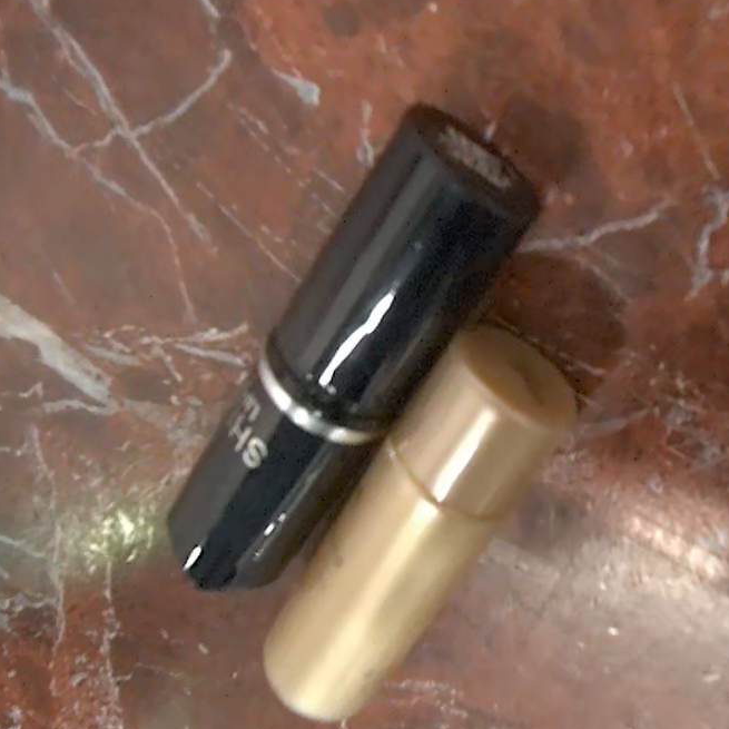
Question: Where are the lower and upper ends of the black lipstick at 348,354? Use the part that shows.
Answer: 200,586 and 483,141

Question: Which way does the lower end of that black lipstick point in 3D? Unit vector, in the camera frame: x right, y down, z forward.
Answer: (-0.48, 0.71, 0.51)

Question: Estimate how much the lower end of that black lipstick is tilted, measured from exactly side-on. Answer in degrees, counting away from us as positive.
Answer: 34

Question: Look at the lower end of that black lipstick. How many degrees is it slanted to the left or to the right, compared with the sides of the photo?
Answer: 32° left

